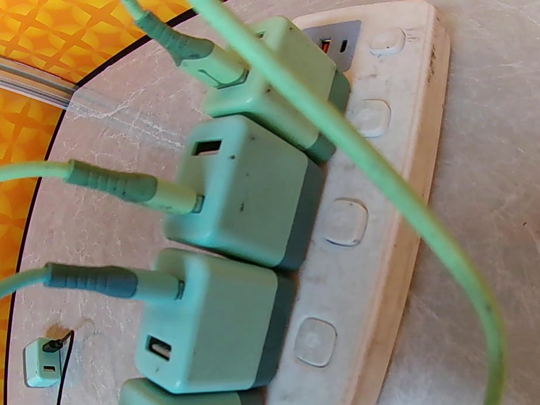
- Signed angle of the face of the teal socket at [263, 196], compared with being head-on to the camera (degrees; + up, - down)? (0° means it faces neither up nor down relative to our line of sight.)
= -2
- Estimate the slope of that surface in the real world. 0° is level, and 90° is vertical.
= 85°
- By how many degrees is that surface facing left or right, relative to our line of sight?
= right by 44°
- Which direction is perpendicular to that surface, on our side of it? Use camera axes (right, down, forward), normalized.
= x=0.71, y=0.04, z=-0.71
